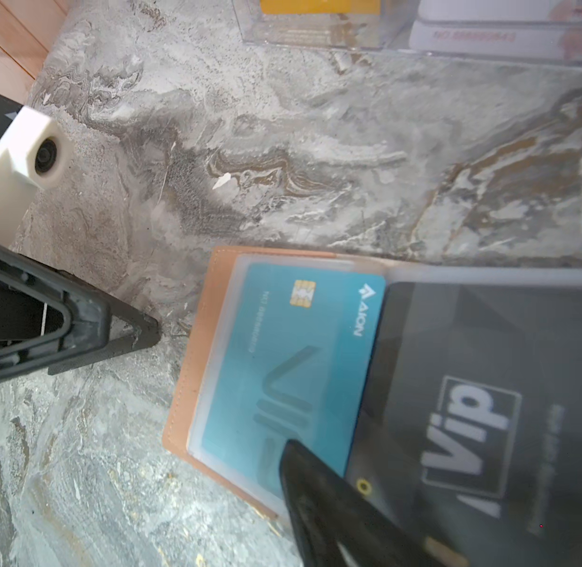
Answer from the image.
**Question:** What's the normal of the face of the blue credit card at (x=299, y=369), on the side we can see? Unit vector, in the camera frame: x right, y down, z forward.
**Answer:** (-0.32, -0.31, -0.90)

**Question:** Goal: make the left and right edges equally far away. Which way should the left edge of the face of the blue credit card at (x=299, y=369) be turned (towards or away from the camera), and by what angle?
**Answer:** Turn it 17° towards the camera

